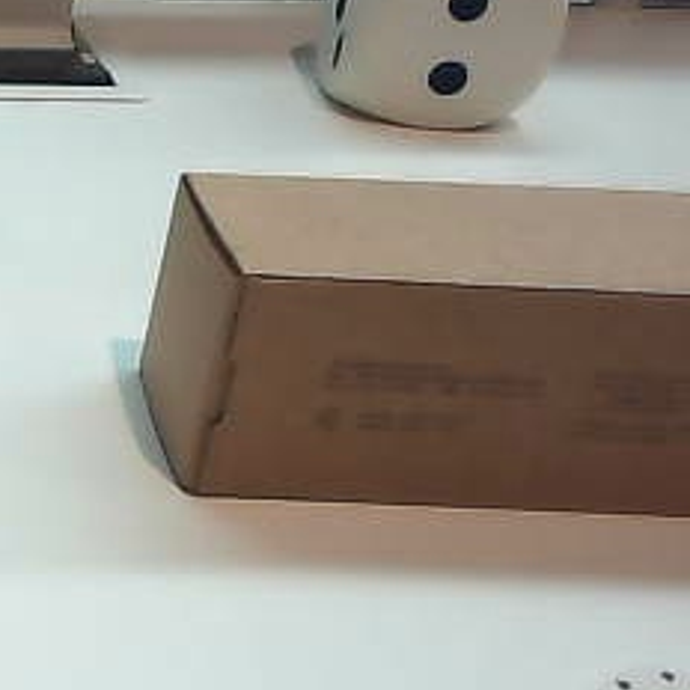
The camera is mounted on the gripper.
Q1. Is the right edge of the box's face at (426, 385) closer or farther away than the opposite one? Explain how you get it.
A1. Normal (right, down, forward): [0.31, 0.46, -0.83]
Result: Farther away

